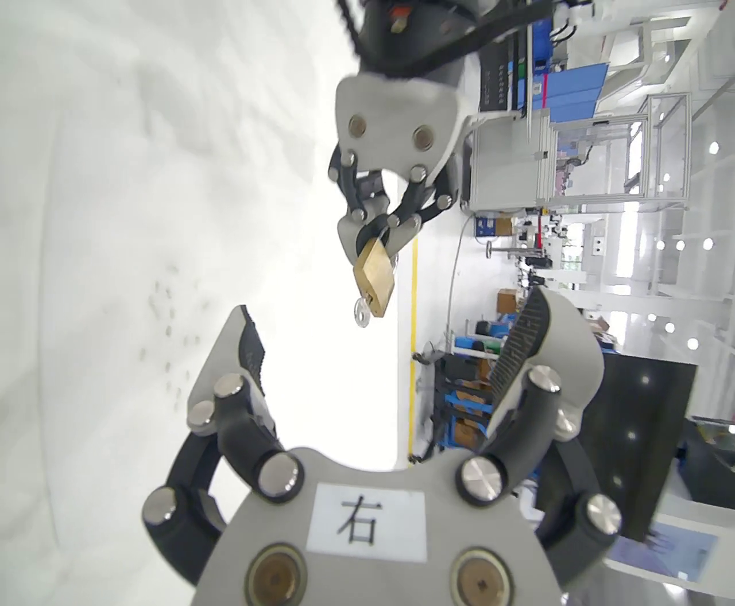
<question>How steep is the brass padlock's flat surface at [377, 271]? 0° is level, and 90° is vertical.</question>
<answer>11°</answer>
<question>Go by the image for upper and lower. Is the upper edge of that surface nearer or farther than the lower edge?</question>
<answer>Farther</answer>
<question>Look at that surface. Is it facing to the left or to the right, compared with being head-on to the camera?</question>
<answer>To the right</answer>
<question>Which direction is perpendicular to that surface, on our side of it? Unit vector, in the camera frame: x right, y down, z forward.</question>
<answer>x=0.83, y=-0.07, z=-0.55</answer>
